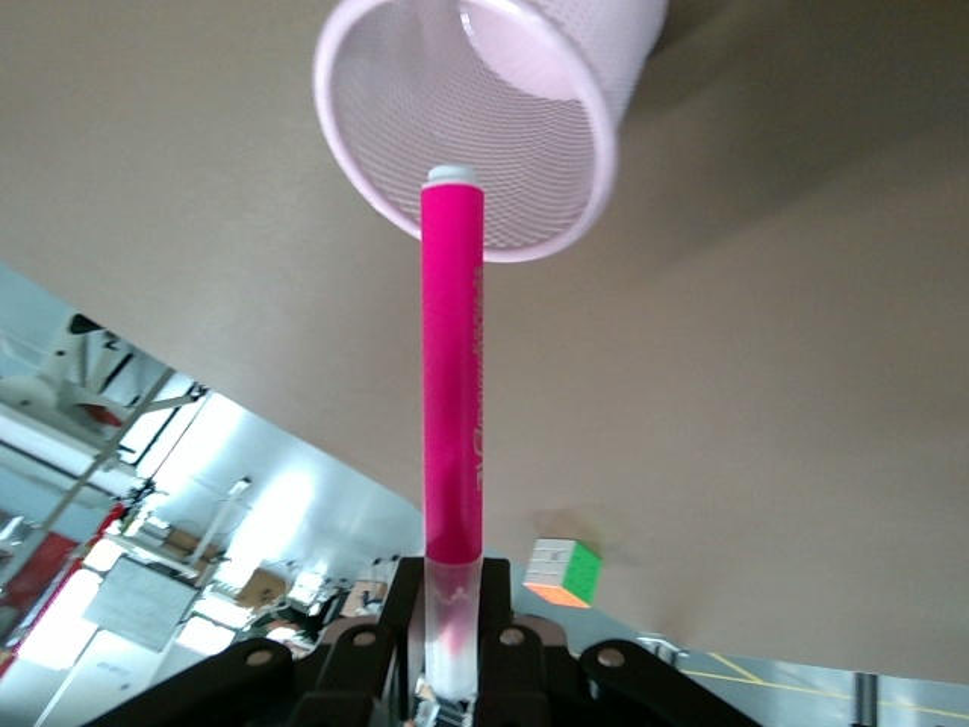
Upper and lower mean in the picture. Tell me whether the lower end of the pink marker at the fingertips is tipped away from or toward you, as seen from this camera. away
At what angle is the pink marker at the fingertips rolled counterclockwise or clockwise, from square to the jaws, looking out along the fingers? CW by 1°
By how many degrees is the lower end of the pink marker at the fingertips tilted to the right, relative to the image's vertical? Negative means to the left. 0
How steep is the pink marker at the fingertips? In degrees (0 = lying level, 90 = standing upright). 47°
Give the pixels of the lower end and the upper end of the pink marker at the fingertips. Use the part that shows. (455, 699) and (451, 165)
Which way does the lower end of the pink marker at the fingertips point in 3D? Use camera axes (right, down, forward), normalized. x=0.00, y=0.99, z=0.13
